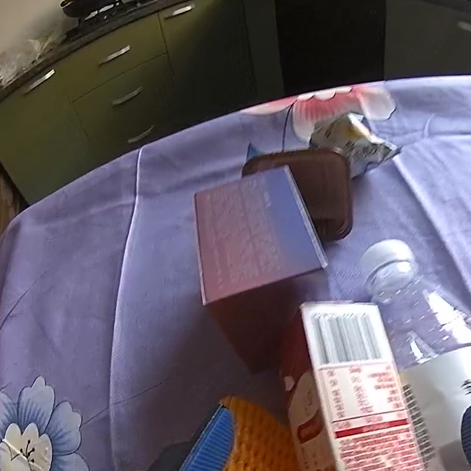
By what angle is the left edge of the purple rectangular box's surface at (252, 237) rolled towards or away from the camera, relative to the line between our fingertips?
away from the camera by 2°
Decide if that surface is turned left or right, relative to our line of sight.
left
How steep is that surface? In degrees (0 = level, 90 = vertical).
1°
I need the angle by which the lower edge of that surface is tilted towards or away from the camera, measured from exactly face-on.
towards the camera by 43°
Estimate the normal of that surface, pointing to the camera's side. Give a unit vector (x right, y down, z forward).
(-0.27, -0.67, -0.70)
